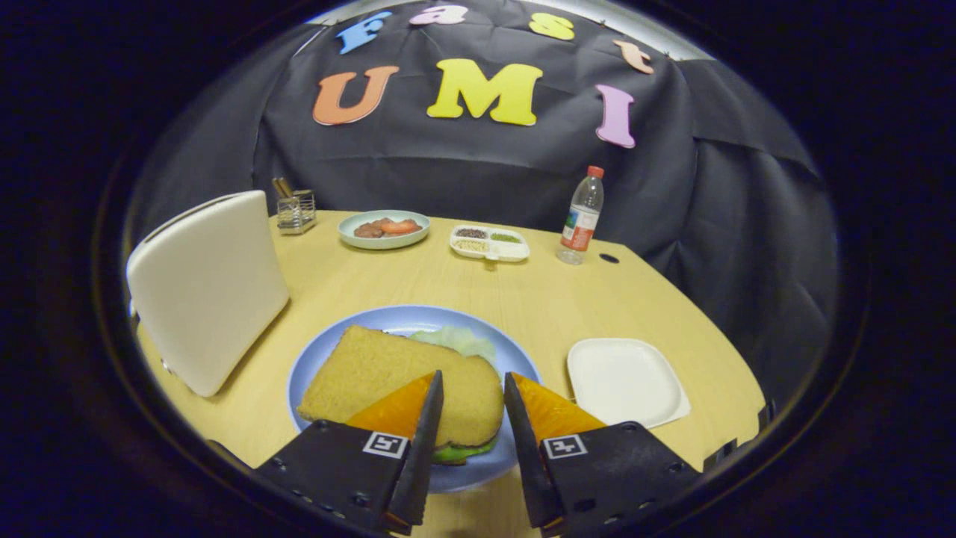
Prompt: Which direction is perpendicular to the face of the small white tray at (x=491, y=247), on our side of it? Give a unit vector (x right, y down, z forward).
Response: [0.16, -0.86, -0.49]

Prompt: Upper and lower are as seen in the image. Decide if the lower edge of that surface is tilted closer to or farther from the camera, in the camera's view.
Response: Closer to the camera

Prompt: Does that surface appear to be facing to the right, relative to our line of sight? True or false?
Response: True

